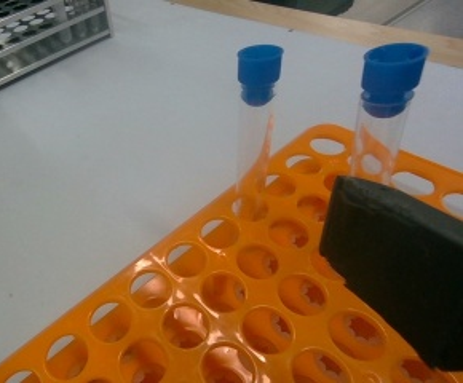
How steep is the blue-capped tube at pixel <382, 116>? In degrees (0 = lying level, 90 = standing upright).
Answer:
81 degrees
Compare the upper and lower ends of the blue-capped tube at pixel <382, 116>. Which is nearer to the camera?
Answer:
upper
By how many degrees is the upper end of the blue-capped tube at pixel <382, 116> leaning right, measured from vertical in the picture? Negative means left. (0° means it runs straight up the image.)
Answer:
13
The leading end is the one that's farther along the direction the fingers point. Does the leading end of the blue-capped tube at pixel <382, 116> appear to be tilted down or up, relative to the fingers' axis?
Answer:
down
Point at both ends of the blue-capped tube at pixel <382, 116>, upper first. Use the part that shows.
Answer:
<399, 44> and <367, 181>
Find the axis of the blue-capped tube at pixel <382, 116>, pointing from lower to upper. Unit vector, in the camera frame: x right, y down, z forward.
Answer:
(-0.10, -0.68, -0.73)
